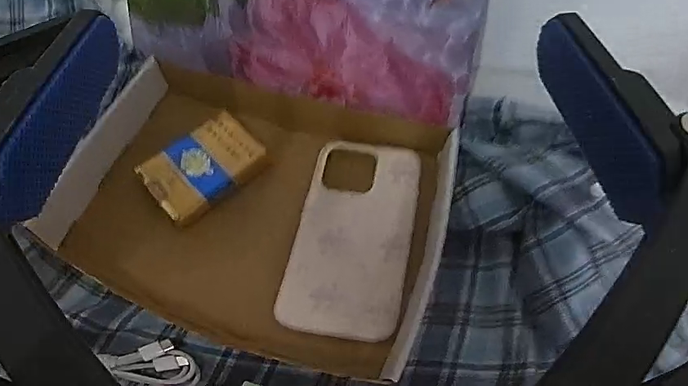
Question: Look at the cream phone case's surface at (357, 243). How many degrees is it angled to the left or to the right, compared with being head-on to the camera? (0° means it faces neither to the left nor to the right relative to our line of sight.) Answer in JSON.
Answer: {"direction": "none", "degrees": 0}

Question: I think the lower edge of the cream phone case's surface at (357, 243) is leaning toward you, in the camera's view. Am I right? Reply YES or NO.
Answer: YES

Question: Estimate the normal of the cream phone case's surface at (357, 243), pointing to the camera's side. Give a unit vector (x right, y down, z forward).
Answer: [-0.01, -0.44, -0.90]

